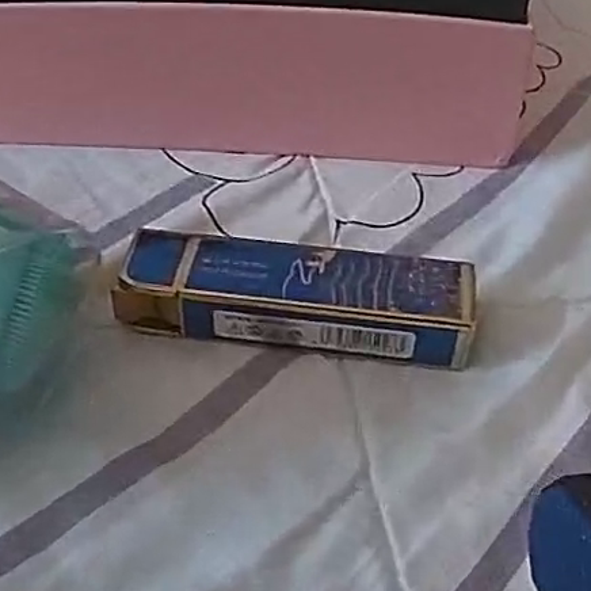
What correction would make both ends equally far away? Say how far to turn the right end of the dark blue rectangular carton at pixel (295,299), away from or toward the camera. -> turn it 5° away from the camera
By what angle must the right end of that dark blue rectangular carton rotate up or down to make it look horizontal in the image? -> turn it 6° up
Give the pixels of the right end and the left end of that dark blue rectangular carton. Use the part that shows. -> (477,318) and (113,278)
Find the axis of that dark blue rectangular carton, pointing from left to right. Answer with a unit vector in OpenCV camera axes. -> x=0.99, y=0.11, z=-0.08
